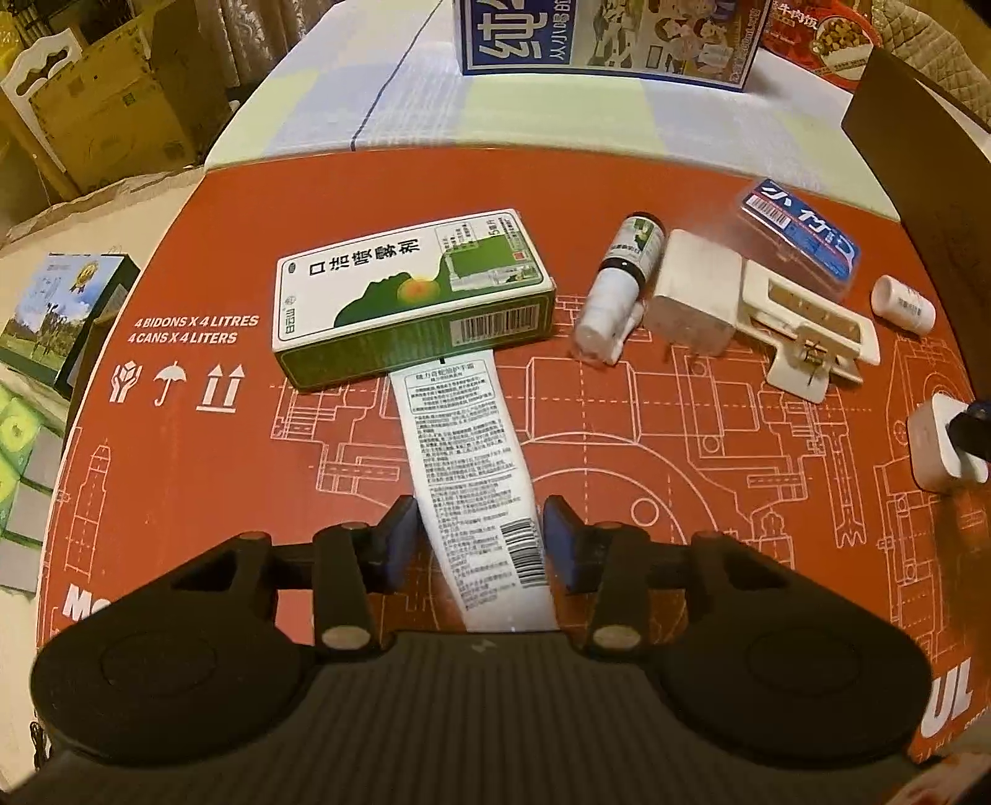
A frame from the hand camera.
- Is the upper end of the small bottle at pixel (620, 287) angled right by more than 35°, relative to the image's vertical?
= no
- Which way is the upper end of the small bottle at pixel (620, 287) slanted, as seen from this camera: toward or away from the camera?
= away
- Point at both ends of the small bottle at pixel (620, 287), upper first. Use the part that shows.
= (652, 215) and (586, 360)
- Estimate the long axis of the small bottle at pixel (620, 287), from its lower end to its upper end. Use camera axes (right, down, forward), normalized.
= x=0.47, y=-0.84, z=0.27
